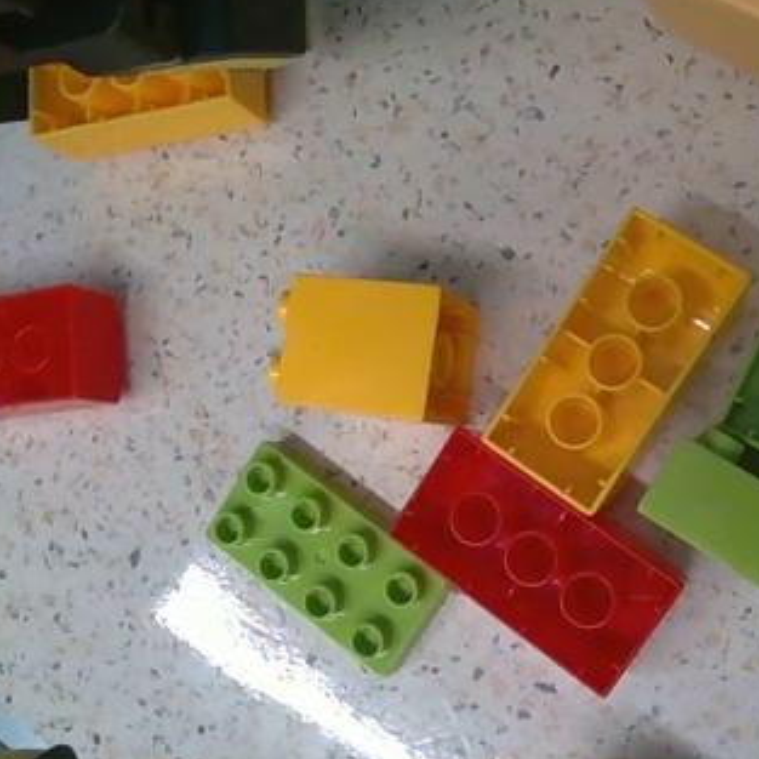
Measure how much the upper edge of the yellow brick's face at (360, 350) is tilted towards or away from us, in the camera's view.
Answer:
away from us by 9 degrees
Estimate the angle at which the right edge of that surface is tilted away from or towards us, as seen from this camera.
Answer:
towards us by 24 degrees
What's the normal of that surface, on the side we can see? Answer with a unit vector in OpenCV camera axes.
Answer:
x=-0.39, y=-0.12, z=-0.91
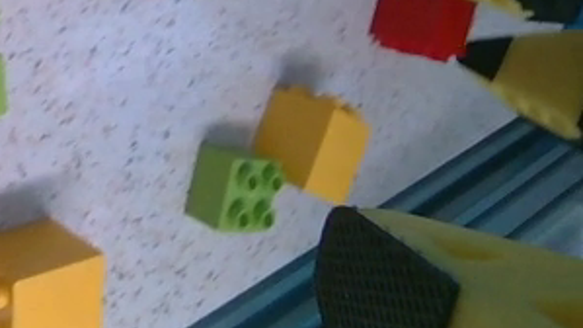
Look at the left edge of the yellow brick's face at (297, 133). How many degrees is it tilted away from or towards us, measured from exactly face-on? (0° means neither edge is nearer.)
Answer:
away from us by 25 degrees
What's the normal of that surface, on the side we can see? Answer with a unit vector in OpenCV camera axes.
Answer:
x=-0.42, y=-0.20, z=-0.89
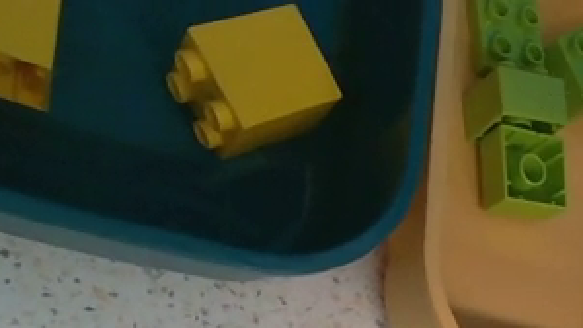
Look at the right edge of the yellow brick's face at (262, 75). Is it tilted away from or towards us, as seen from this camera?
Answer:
away from us
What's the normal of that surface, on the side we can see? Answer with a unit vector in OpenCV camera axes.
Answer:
x=0.27, y=-0.31, z=-0.91
